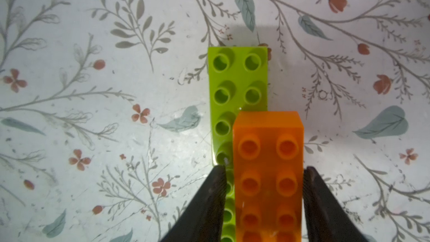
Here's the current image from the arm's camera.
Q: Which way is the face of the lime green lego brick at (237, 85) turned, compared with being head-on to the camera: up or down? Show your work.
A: Normal (right, down, forward): x=-0.26, y=0.35, z=-0.90
Result: Down
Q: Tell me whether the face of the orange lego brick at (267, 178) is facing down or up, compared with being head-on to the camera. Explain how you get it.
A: Normal (right, down, forward): x=-0.24, y=0.34, z=-0.91
Result: Down
